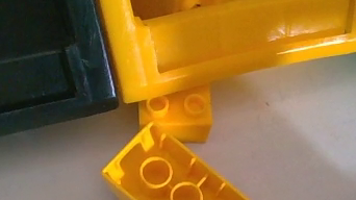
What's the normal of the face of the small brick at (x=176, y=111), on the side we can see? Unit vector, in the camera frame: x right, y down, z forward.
(0.18, -0.25, -0.95)
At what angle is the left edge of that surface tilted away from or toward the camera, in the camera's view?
toward by 11°
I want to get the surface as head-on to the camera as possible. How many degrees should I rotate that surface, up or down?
turn it down by 13°
